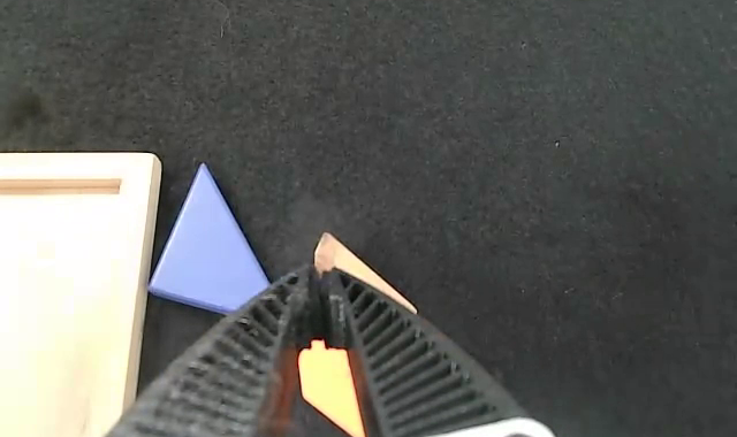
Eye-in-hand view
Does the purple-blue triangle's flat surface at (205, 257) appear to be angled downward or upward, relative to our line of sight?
upward

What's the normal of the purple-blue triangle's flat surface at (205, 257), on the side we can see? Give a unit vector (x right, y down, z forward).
[0.04, -0.36, -0.93]

